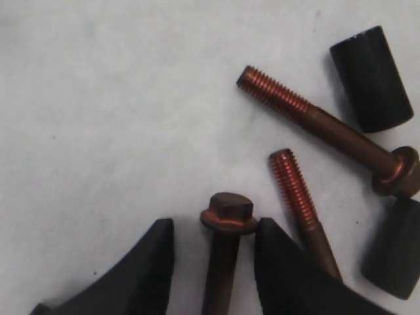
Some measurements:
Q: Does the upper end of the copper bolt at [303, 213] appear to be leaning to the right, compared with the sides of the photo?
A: No
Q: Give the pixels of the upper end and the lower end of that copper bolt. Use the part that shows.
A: [277, 151] and [333, 283]
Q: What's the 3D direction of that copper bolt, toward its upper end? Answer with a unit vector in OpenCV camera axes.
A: (-0.39, -0.92, -0.06)
